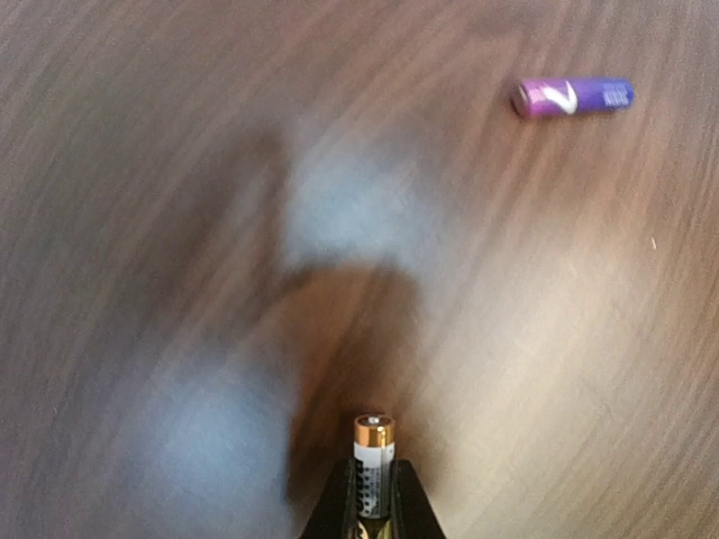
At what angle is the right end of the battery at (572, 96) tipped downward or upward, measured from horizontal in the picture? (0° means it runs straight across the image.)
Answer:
up by 5 degrees
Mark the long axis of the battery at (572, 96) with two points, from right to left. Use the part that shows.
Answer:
(634, 93) and (511, 102)
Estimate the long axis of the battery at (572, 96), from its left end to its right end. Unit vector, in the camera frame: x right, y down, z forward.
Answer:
x=0.96, y=-0.26, z=0.03
